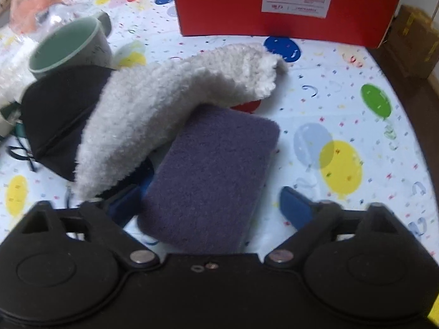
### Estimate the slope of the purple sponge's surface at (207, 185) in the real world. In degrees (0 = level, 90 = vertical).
3 degrees

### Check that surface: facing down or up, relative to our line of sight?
up

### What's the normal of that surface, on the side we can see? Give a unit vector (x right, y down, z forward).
[0.00, -0.39, -0.92]

